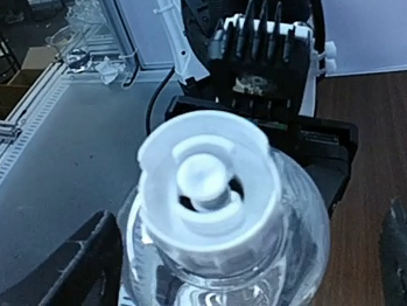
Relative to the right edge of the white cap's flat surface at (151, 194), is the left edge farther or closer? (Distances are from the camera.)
Farther.
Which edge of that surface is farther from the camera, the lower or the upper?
Upper.
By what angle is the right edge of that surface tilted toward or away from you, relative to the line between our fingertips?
Toward by 2 degrees.
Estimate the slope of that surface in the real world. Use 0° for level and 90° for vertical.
28 degrees.
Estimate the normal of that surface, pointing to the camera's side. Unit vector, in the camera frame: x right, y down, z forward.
[-0.16, -0.24, -0.96]
